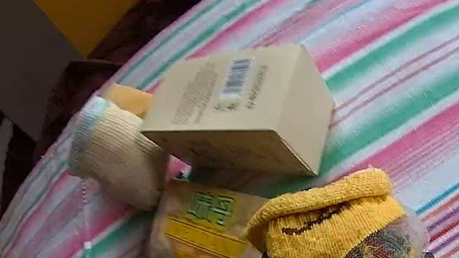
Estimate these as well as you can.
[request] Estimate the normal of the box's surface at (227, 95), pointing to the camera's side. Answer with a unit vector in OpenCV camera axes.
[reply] x=-0.54, y=-0.46, z=-0.70
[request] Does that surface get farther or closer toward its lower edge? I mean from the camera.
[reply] closer
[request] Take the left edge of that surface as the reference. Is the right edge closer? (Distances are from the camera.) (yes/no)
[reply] yes
